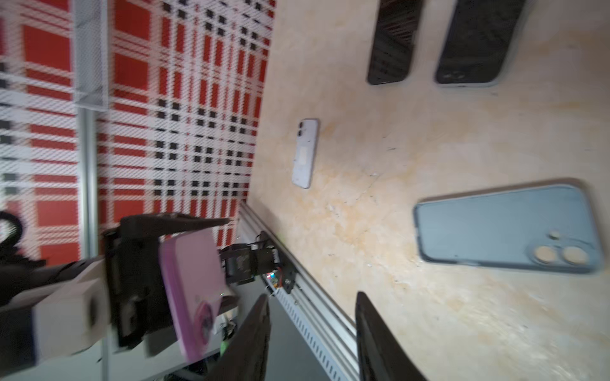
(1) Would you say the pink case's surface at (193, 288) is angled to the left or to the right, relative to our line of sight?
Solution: right
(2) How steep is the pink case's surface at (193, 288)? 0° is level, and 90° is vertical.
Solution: 28°
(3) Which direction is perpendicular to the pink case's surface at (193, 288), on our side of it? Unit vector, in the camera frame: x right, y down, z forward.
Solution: [0.93, -0.28, 0.24]
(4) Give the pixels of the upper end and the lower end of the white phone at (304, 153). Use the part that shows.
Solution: (310, 117) and (299, 187)
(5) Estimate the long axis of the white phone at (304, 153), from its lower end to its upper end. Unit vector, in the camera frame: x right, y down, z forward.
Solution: [0.16, -0.97, -0.20]
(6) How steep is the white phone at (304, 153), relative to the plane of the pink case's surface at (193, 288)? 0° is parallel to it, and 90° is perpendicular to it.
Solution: 22°
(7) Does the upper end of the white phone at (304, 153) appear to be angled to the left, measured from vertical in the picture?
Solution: nope
